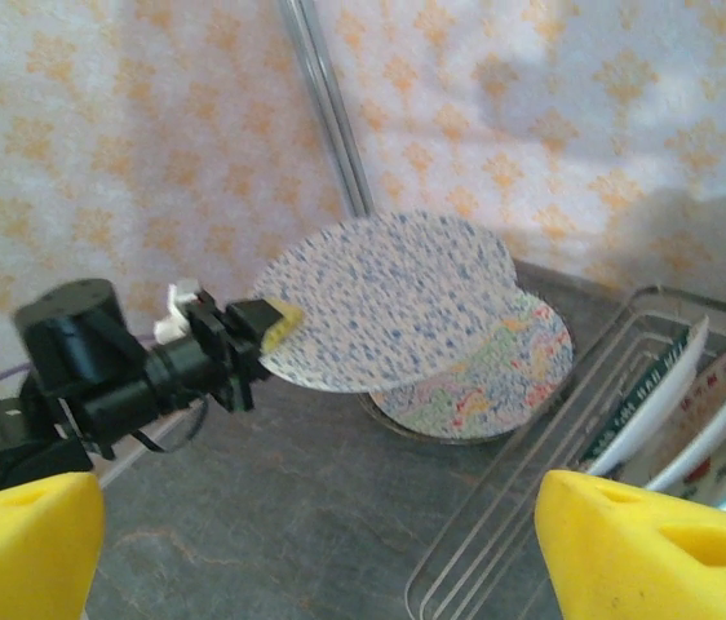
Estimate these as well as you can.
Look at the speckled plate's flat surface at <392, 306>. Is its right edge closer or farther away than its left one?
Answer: closer
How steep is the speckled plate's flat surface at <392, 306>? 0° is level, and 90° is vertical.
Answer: 6 deg
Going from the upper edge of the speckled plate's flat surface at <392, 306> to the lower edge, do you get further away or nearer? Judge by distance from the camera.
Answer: nearer
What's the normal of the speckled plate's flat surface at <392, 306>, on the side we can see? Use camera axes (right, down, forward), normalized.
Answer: [-0.18, -0.75, -0.64]
